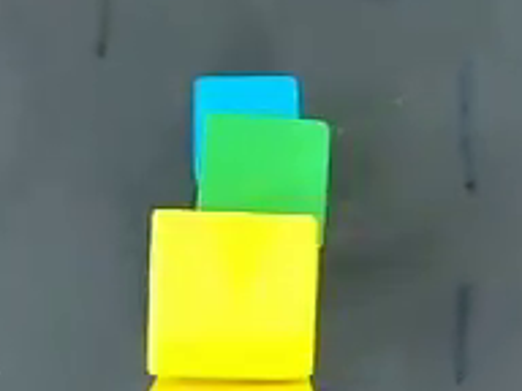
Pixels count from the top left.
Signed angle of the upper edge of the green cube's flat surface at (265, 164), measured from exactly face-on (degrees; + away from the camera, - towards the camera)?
5
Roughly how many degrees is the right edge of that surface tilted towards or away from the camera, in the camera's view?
away by 4°
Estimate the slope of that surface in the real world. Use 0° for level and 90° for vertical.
2°
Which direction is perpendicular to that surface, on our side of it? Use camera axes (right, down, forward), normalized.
[0.07, -0.04, -1.00]
